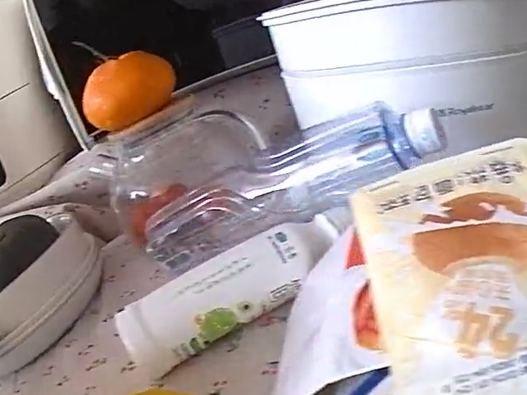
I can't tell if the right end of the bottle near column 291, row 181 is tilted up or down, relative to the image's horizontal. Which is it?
Up.
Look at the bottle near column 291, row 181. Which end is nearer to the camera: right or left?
Right.
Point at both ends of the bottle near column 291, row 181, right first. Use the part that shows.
column 440, row 123 and column 151, row 258
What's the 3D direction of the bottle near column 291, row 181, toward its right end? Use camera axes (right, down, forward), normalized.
(0.81, -0.40, -0.42)
